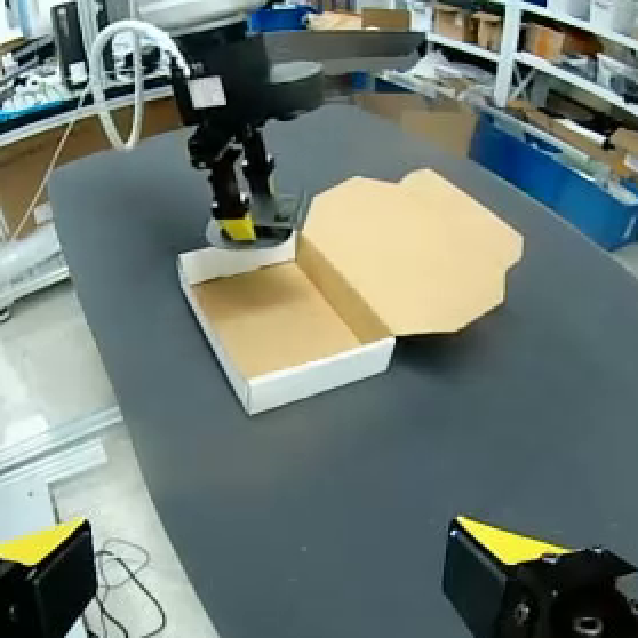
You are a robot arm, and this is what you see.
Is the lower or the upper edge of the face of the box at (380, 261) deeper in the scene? Upper
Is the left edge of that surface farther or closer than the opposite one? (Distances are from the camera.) Farther
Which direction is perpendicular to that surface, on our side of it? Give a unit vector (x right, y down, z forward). [-0.23, -0.62, -0.75]
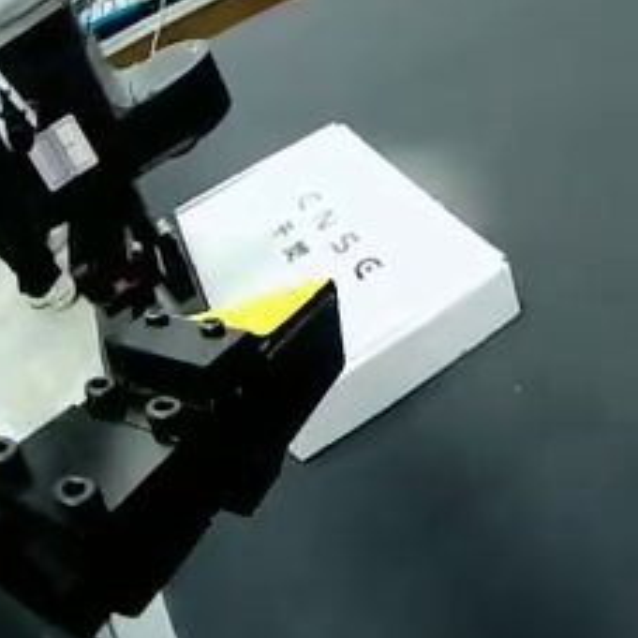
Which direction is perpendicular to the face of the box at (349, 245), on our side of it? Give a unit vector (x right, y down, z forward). [-0.39, -0.61, -0.69]
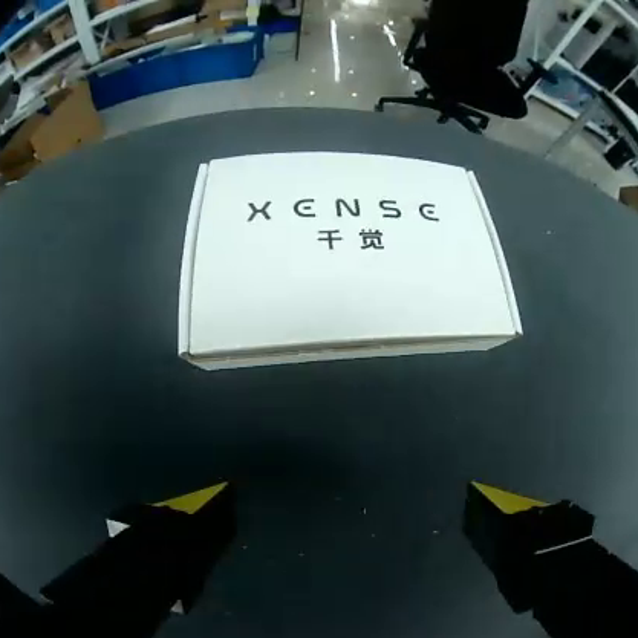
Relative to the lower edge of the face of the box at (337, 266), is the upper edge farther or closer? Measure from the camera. Farther
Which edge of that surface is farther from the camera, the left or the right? Right
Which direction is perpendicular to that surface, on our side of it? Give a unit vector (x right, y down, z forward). [0.08, -0.34, -0.94]
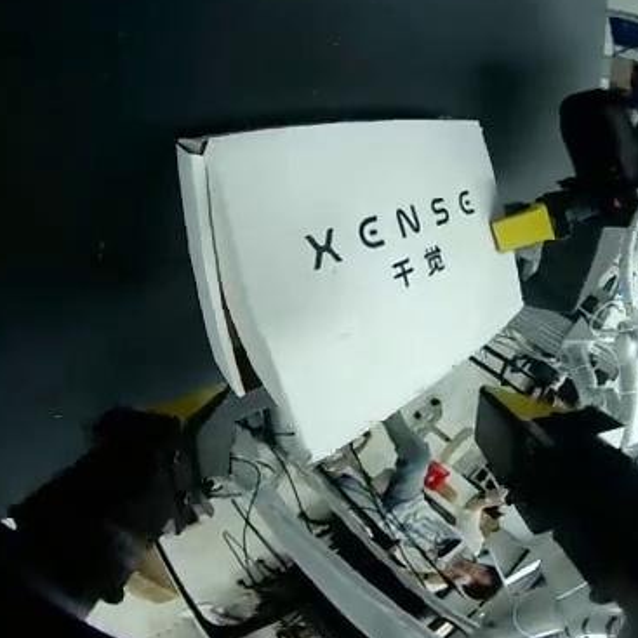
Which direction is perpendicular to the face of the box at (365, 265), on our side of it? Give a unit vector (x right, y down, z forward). [0.50, 0.06, -0.86]
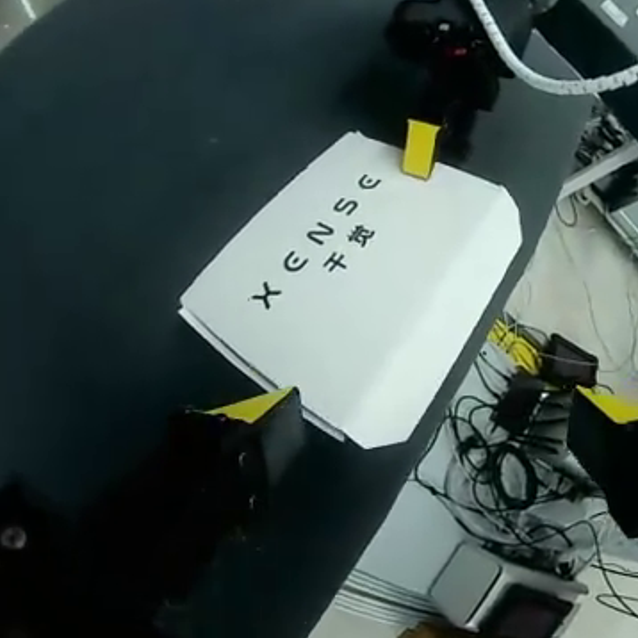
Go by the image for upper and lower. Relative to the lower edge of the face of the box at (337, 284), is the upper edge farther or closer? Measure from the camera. Farther
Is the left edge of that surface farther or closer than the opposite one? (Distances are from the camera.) Farther
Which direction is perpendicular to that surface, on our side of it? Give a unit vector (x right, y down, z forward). [-0.24, -0.45, -0.86]
